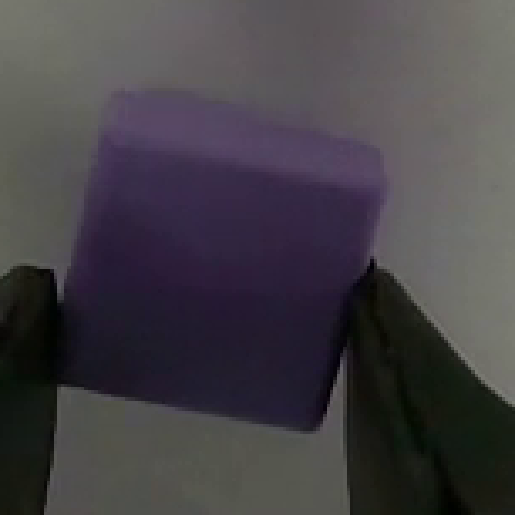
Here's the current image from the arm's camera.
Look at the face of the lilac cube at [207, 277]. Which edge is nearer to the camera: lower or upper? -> the upper edge
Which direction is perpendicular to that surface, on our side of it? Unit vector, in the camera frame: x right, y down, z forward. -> [0.03, 0.40, -0.91]
